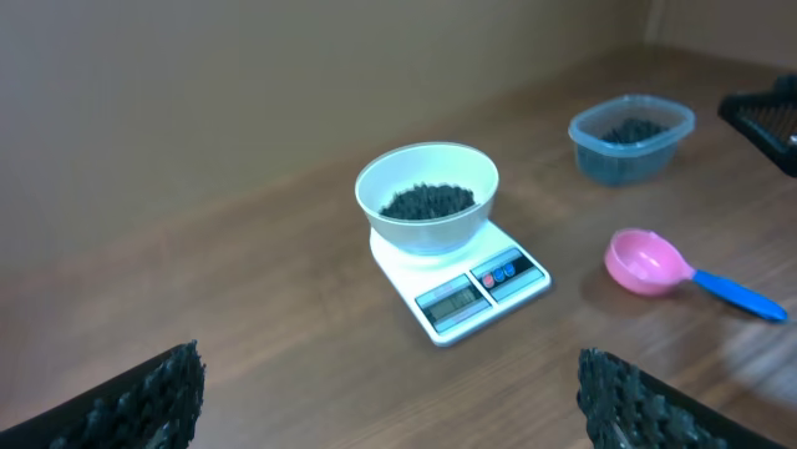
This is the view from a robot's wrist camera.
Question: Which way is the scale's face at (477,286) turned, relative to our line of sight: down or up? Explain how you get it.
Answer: Normal (right, down, forward): x=-0.11, y=-0.70, z=-0.71
Result: Up

